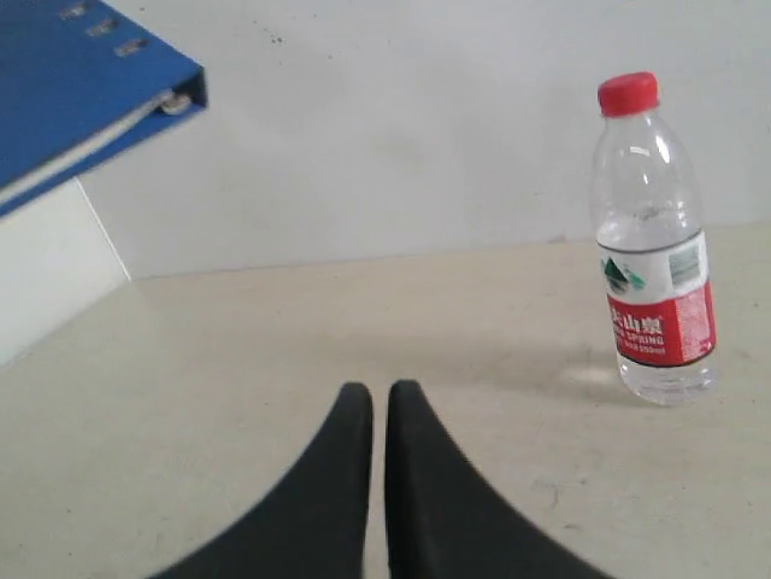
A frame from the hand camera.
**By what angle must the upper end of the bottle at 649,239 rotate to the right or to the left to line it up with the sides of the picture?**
Turn it 8 degrees right.

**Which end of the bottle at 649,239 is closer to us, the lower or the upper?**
Upper.

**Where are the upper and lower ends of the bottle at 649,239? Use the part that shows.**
626,75 and 672,404

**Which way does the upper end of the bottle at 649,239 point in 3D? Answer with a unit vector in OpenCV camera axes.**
x=-0.24, y=-0.93, z=-0.28

